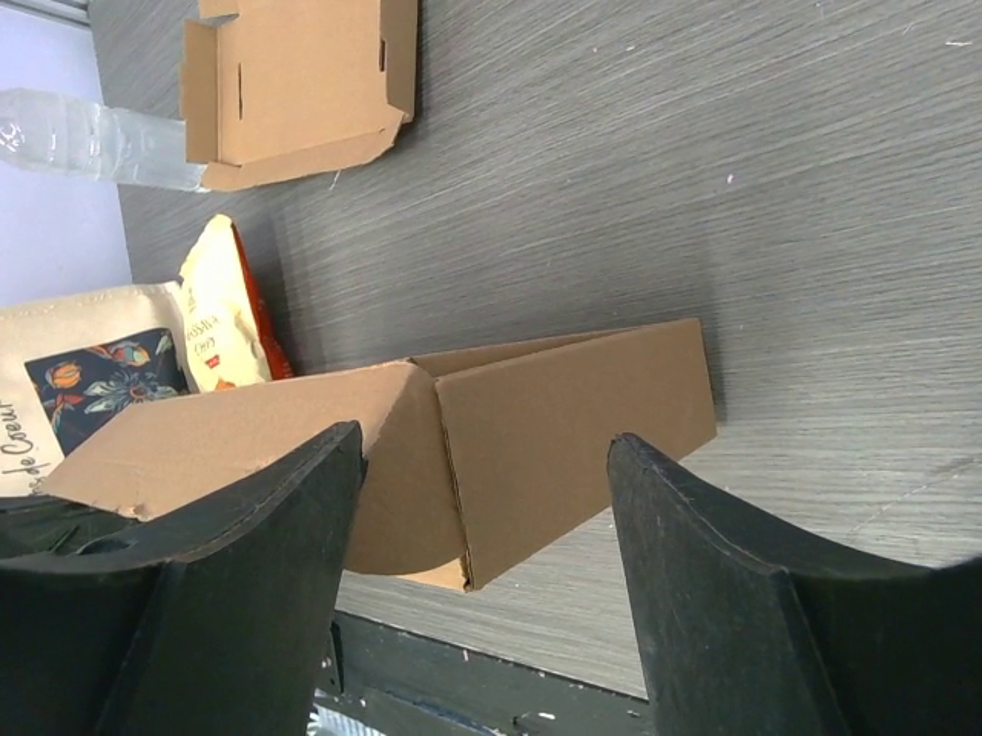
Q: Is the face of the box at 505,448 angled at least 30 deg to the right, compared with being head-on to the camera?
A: Yes.
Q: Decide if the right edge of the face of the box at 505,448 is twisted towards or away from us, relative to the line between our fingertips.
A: Away.
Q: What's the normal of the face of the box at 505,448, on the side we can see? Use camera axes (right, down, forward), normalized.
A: x=0.73, y=-0.11, z=-0.67
